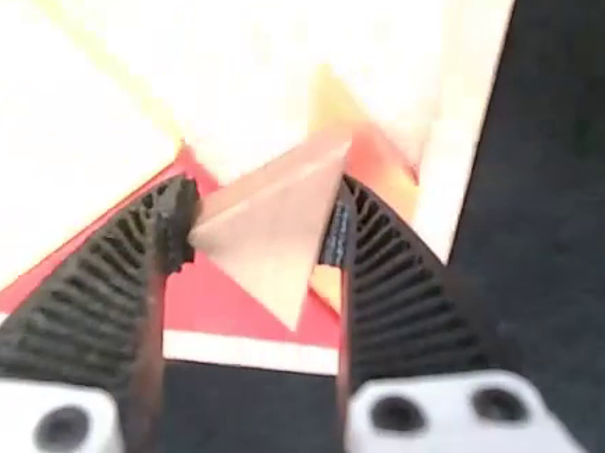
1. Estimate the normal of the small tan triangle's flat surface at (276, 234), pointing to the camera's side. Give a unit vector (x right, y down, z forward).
[0.06, 0.54, -0.84]
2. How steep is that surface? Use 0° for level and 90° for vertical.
5 degrees
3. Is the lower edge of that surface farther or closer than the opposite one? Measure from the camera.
farther
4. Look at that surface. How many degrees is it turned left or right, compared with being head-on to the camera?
right by 1 degree
